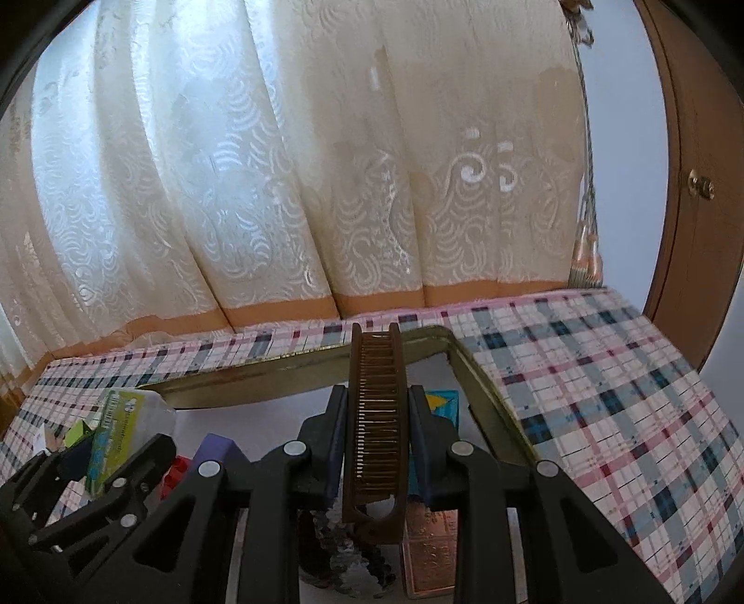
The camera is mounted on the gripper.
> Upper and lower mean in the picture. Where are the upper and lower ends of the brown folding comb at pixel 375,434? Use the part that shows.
377,323 and 372,543
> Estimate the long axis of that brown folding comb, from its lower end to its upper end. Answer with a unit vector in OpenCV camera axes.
[0.03, -0.71, 0.70]
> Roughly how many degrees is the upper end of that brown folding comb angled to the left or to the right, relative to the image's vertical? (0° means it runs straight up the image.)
Right by 2°
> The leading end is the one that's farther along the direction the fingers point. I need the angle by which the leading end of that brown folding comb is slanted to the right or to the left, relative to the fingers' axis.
Right by 2°
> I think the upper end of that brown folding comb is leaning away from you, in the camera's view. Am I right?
Yes
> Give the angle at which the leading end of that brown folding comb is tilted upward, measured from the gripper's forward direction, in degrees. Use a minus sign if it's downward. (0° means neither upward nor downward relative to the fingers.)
34
